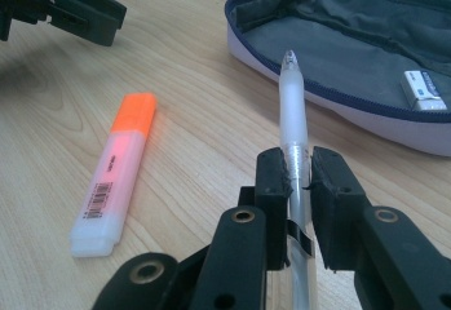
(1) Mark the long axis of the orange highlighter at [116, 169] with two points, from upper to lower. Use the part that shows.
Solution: [143, 90] and [86, 257]
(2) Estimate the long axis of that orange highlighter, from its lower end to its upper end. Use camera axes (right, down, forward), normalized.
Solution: [0.05, -0.80, 0.60]
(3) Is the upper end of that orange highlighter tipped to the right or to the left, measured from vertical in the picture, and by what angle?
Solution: 19 deg right
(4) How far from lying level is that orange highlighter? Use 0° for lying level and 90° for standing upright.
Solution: 1 deg
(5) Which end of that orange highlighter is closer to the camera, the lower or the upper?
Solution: Lower
